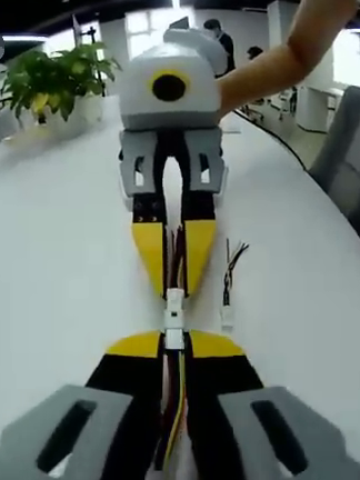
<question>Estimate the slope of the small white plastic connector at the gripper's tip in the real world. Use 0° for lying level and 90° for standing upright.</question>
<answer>6 deg</answer>
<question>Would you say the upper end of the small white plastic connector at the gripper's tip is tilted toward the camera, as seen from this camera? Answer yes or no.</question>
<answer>no</answer>
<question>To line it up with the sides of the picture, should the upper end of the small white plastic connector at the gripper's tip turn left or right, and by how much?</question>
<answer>0 deg</answer>
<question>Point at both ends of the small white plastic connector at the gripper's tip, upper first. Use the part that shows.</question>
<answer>(x=174, y=288) and (x=174, y=349)</answer>
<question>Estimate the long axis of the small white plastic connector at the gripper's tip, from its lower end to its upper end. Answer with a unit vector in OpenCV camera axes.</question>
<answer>[-0.02, -0.58, 0.81]</answer>
